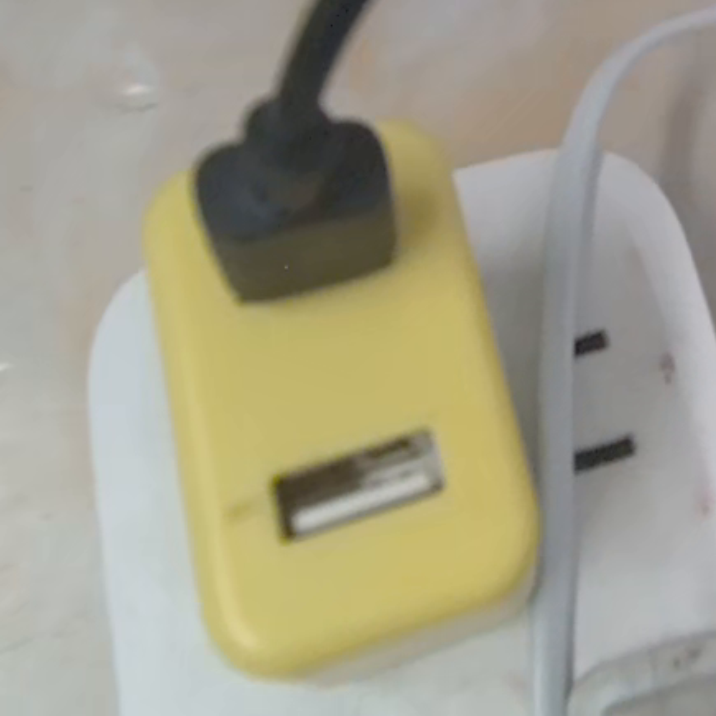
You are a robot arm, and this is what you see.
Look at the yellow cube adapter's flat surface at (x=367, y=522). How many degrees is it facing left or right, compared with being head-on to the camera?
Left by 5 degrees.

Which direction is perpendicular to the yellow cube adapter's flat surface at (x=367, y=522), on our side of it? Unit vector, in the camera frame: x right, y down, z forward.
(-0.11, -0.17, -0.98)

